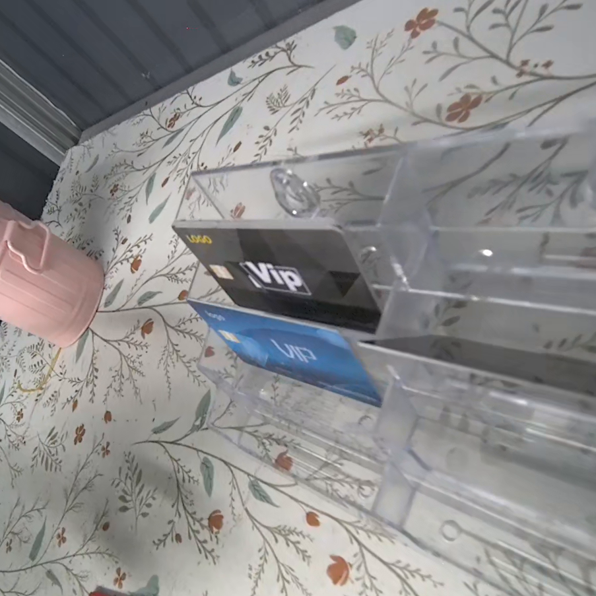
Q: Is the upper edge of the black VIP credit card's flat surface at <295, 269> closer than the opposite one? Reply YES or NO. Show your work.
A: Normal (right, down, forward): [-0.50, 0.76, -0.42]
Result: YES
